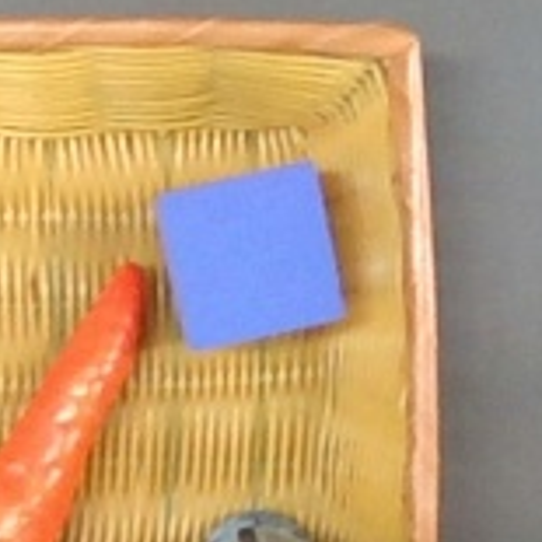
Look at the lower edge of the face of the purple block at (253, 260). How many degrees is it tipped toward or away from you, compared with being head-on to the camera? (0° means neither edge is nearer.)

2° toward me

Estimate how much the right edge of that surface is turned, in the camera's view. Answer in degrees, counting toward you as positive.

-4

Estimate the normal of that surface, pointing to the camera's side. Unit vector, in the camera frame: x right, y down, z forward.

(0.08, -0.02, -1.00)

